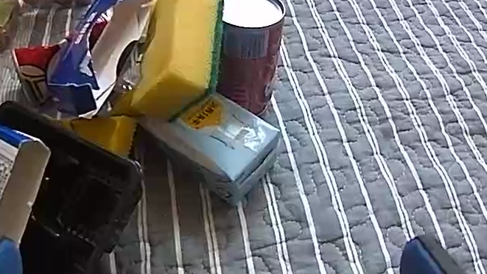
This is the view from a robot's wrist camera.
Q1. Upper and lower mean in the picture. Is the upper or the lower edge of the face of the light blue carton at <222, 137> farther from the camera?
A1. upper

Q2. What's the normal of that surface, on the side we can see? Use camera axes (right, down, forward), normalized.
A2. (0.02, -0.58, -0.82)

